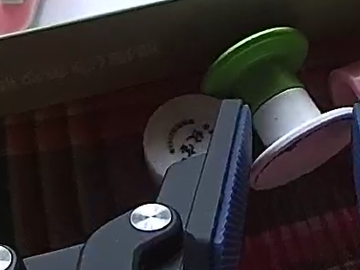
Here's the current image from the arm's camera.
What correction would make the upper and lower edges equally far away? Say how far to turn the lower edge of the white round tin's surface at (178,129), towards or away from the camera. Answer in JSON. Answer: {"turn": "away", "degrees": 23}
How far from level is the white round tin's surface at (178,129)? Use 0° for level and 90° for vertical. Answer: 5°
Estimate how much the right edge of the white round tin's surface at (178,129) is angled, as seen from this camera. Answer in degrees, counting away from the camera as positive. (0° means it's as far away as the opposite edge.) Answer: -2
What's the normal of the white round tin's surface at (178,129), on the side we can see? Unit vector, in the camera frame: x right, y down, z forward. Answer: (-0.02, -0.38, -0.92)
